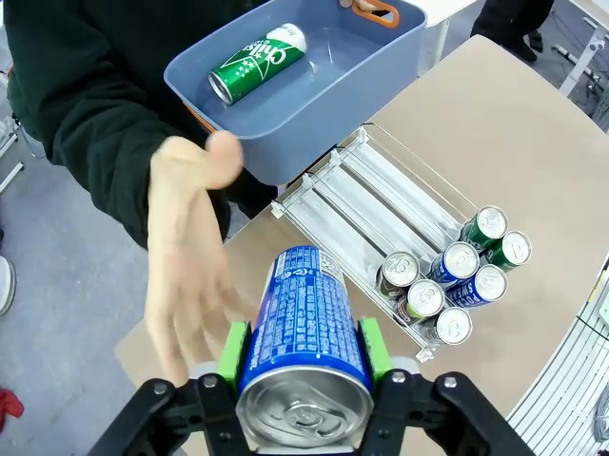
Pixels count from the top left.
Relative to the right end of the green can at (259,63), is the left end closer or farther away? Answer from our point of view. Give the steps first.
Ends: left (216,93); right (304,34)
Axis, right to left (right, down, forward): (-0.73, 0.66, -0.18)
Result: Closer.
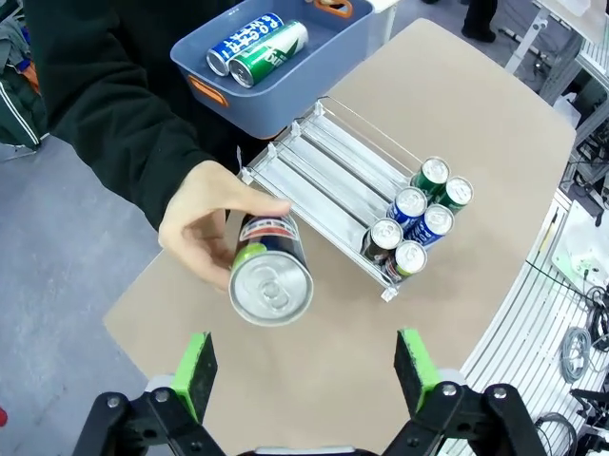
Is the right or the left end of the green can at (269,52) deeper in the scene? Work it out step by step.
Ends: right (305,27); left (235,79)
Axis, left to right (right, down, forward): (0.64, -0.72, 0.26)
Result: Right.
